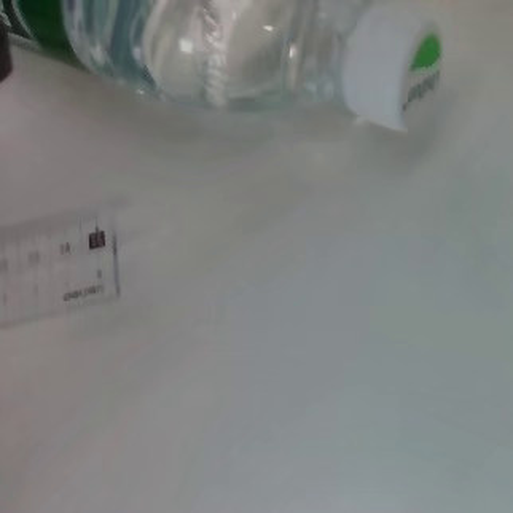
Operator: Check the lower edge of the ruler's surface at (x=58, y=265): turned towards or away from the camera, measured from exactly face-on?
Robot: towards
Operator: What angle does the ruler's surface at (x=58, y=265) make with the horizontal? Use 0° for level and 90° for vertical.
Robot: 1 degree
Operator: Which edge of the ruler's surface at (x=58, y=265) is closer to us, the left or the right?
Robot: right
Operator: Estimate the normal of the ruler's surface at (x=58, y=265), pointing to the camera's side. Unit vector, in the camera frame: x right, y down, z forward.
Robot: (-0.30, -0.39, -0.87)
